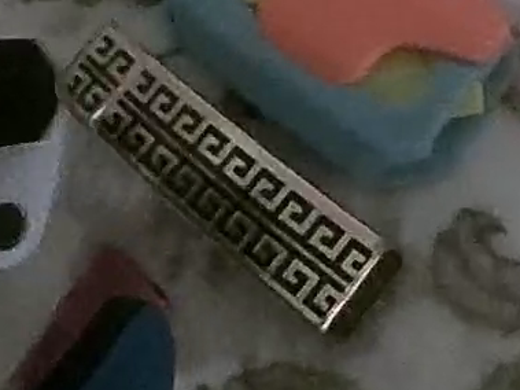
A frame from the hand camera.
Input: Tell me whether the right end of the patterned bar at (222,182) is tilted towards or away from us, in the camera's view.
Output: towards us
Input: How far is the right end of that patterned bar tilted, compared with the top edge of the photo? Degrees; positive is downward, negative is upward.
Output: 40
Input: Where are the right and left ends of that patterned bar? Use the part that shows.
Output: (374,303) and (77,54)
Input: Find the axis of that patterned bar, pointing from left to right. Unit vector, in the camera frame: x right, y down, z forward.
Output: x=0.70, y=0.56, z=-0.44
